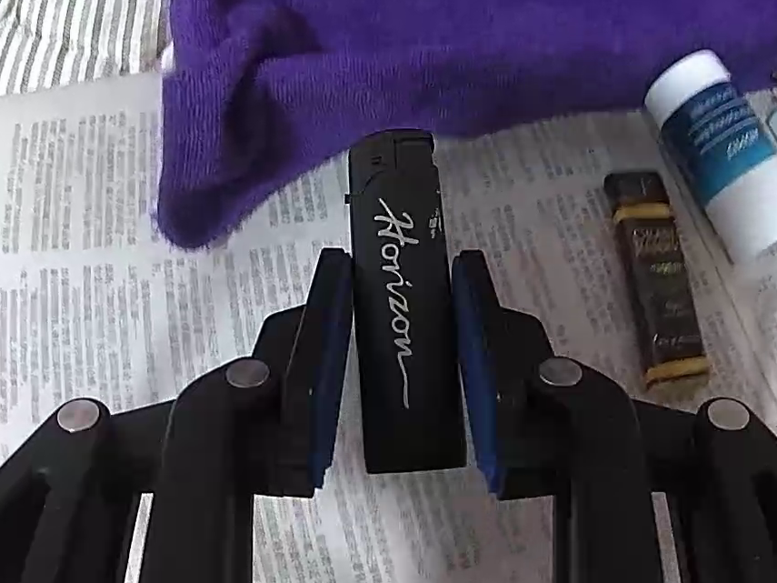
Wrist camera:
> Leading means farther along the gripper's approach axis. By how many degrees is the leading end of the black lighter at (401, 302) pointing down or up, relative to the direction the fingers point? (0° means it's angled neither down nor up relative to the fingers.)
Up by 43 degrees.
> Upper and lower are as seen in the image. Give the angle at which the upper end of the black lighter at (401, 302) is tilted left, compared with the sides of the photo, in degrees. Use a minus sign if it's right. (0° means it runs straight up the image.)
5
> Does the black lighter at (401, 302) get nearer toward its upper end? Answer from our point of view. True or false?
False.
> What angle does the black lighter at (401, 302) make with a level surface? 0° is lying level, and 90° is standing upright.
3 degrees.
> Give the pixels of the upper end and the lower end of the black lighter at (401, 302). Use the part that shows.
(387, 131) and (416, 471)
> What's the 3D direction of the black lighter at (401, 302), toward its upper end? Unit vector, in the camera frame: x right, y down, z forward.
x=-0.07, y=-0.97, z=0.25
